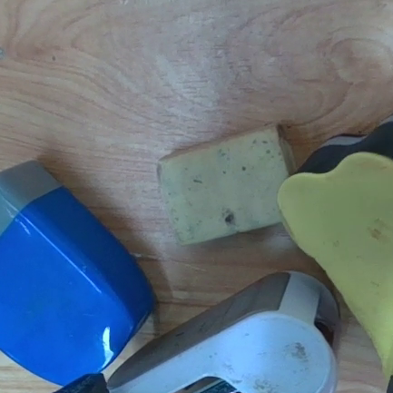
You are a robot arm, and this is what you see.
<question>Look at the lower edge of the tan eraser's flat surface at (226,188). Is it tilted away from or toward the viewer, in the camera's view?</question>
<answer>away from the viewer</answer>
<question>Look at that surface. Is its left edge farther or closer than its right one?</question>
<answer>farther</answer>
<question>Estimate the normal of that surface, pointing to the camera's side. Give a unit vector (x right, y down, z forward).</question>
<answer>x=-0.29, y=0.23, z=-0.93</answer>
